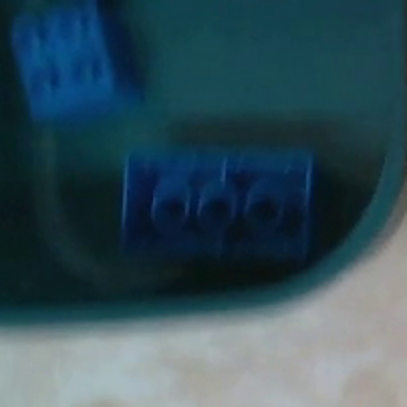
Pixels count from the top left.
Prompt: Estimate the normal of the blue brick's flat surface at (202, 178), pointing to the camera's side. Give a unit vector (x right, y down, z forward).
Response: [-0.45, -0.10, -0.89]

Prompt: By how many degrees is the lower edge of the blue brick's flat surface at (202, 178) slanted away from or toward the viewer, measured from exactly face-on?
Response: Toward the viewer by 8 degrees

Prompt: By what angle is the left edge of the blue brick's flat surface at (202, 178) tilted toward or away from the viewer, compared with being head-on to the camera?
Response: Away from the viewer by 27 degrees

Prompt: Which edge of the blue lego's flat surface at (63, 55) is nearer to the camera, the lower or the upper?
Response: The lower edge

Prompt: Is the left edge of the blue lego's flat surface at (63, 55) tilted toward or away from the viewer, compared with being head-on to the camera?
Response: Away from the viewer

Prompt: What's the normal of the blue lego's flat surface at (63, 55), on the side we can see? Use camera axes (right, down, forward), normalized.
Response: [-0.46, -0.15, -0.88]

